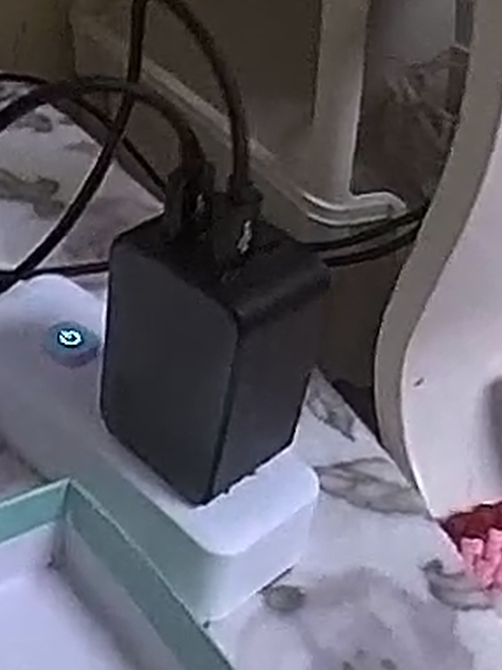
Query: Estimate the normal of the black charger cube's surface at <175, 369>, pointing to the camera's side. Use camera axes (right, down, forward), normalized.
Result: [-0.62, 0.41, -0.67]
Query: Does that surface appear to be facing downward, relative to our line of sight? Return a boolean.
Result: True
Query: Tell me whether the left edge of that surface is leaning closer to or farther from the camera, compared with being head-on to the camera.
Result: Farther
